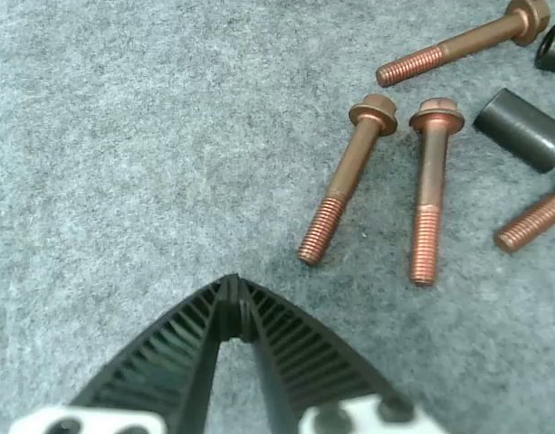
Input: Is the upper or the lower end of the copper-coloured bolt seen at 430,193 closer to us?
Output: lower
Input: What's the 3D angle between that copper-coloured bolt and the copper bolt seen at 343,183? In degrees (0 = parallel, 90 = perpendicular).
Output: 15°
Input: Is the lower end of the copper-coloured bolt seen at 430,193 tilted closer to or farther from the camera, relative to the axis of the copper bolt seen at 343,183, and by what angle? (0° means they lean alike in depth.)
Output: 5° farther
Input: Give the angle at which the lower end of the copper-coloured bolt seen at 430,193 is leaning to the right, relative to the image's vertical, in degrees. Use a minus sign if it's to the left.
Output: -6
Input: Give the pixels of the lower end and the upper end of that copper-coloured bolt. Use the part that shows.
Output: 421,285 and 440,98
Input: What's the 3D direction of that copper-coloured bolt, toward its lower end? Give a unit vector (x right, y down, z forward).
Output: x=-0.18, y=0.95, z=-0.25
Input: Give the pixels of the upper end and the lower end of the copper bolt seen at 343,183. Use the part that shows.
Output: 384,96 and 306,263
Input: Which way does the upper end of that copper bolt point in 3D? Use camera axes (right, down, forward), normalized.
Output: x=0.44, y=-0.86, z=0.25
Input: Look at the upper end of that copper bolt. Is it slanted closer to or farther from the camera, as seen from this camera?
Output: farther
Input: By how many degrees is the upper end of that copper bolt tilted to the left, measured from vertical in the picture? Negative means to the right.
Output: -25
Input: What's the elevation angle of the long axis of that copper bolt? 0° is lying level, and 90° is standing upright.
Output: 2°
